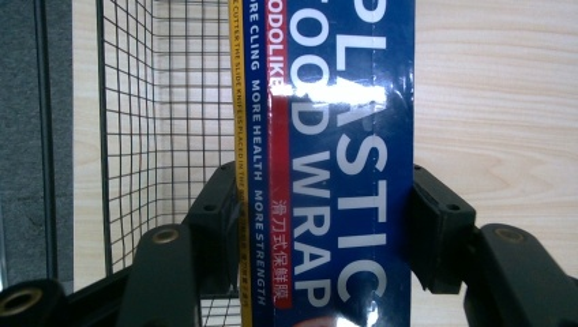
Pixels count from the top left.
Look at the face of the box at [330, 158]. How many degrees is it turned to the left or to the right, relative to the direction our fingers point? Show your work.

Normal (right, down, forward): x=0.13, y=0.05, z=-0.99
Fingers: x=0.00, y=-0.30, z=0.95
Result: Right by 8°

